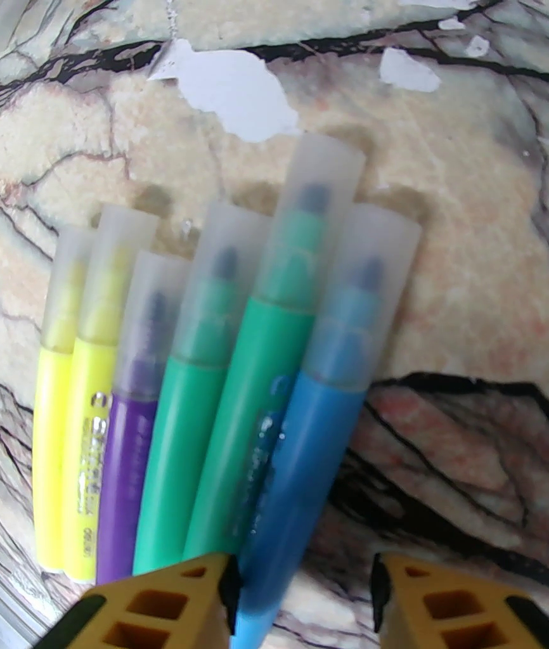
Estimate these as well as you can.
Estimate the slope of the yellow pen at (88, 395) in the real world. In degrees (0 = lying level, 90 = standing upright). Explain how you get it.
Ends: upper (127, 208); lower (80, 581)
Axis, lower to upper (right, down, forward): (0.28, -0.95, -0.15)
Up: (-0.36, 0.08, -0.93)
Result: 2°
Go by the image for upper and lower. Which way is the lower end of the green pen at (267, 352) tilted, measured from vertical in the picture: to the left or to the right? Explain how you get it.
Ends: lower (209, 565); upper (332, 138)
Result: Left
